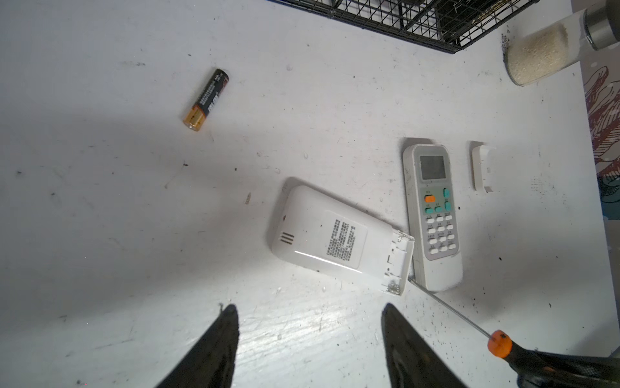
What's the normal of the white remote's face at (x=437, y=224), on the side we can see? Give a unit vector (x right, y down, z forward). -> (0.39, -0.06, -0.92)
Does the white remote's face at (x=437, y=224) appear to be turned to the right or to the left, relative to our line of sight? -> To the right
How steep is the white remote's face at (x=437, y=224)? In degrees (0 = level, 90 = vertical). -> 1°
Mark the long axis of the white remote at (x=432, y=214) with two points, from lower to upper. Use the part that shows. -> (x=443, y=292) and (x=423, y=143)
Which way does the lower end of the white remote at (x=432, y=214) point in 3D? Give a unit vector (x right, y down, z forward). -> (0.12, 0.99, -0.02)
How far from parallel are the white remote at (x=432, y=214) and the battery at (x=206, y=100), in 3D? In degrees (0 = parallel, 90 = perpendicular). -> 34°
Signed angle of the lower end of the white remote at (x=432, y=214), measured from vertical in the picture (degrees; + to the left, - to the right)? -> -8
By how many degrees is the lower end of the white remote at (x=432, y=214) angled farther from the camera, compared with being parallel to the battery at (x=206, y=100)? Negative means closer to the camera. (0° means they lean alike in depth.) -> 26
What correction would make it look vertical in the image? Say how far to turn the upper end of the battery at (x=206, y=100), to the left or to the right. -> Turn it 32° to the left
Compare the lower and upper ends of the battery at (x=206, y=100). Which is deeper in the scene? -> The upper end
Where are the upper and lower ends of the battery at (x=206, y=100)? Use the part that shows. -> (x=224, y=71) and (x=189, y=127)
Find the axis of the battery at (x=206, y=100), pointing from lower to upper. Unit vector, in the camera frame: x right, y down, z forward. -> (0.40, -0.88, 0.24)
